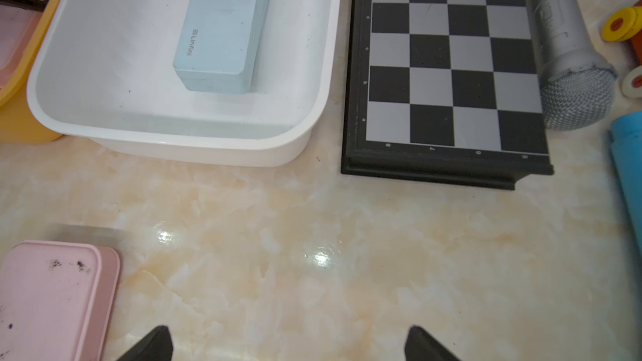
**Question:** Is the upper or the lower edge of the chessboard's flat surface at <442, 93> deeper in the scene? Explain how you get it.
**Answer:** Normal (right, down, forward): [0.05, -0.36, -0.93]
Result: Upper

